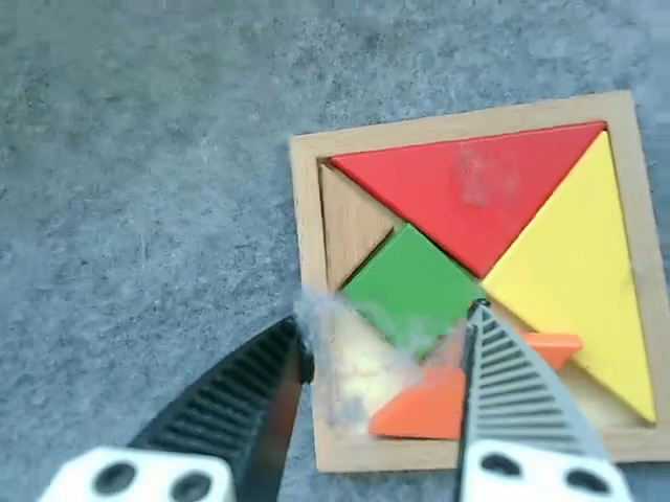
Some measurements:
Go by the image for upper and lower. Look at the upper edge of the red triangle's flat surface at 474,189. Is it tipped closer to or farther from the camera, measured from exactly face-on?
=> farther
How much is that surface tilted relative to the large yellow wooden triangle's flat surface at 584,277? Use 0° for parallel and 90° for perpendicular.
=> 1 degree
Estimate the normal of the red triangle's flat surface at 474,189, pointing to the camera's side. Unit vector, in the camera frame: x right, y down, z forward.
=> (-0.12, -0.11, -0.99)
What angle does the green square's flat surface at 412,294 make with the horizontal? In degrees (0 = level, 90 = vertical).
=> 1 degree
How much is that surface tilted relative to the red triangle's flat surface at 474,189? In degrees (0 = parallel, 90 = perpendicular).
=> 1 degree
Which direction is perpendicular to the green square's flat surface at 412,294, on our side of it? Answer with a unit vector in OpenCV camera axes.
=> (-0.13, -0.09, -0.99)
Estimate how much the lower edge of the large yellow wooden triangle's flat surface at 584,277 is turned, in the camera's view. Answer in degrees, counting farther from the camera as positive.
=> -3
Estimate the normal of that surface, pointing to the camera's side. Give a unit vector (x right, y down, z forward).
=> (-0.11, -0.10, -0.99)
